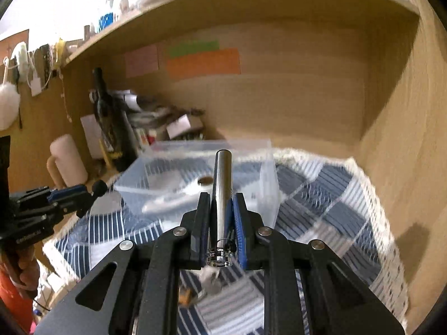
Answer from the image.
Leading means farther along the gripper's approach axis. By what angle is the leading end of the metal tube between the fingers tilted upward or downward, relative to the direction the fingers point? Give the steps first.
Ends: upper column 224, row 149; lower column 218, row 266
Axis, lower to upper (right, down, forward): [0.04, -0.72, 0.69]
Fingers: [-0.02, -0.32, 0.95]
Result: up by 28°

